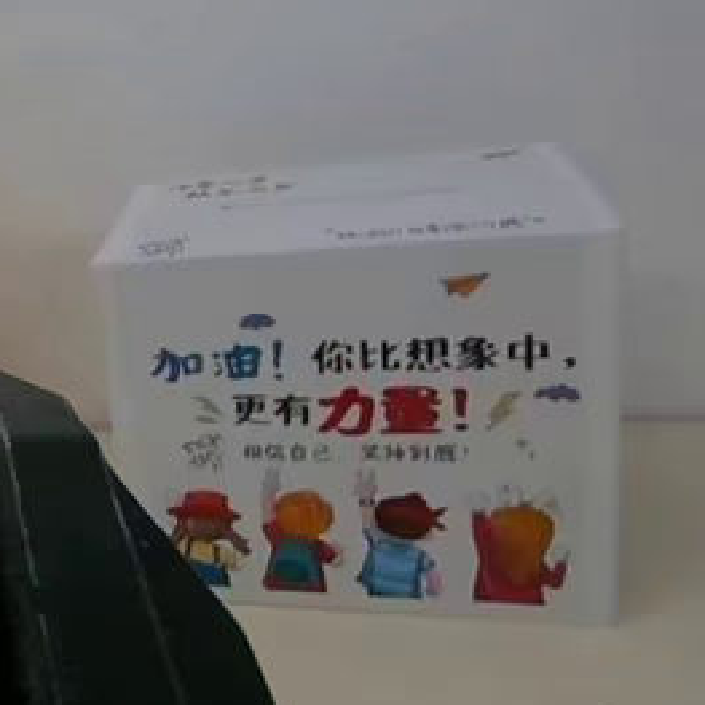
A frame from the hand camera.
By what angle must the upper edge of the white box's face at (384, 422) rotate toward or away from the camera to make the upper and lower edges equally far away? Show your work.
Normal (right, down, forward): [0.02, 0.40, -0.92]
Result: turn it 27° away from the camera
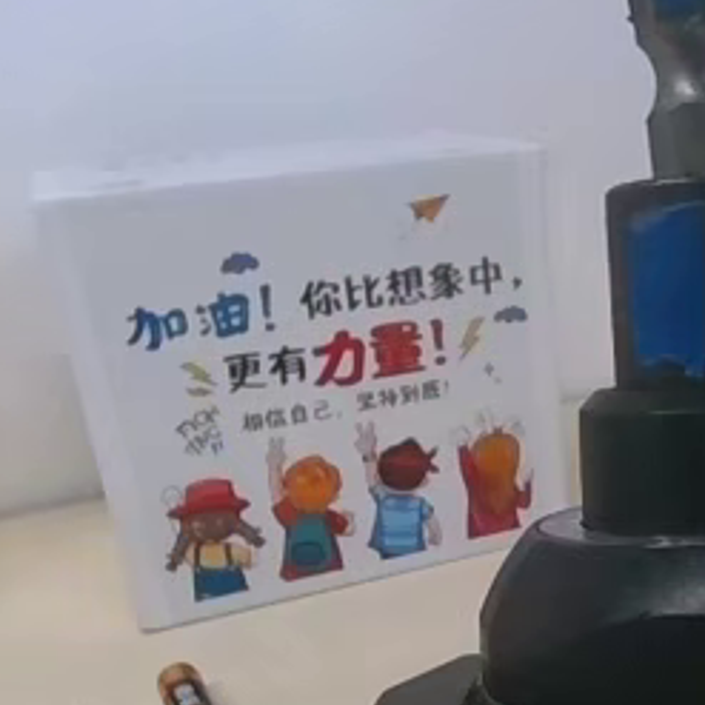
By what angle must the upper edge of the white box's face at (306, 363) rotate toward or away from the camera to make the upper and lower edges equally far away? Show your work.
Normal (right, down, forward): [0.25, 0.21, -0.94]
Result: turn it 13° away from the camera
